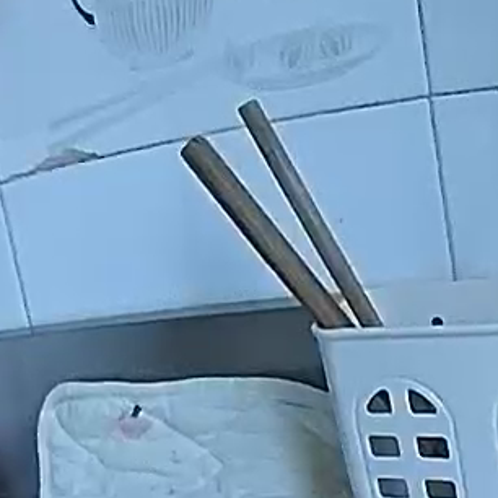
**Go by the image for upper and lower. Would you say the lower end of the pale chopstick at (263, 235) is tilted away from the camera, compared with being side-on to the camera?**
Yes.

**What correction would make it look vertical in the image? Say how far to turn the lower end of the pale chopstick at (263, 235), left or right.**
Turn it 39° left.

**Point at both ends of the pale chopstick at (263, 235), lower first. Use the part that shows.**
(340, 330) and (187, 141)

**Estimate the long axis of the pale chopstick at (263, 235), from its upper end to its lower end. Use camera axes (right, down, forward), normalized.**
(0.63, 0.76, 0.15)

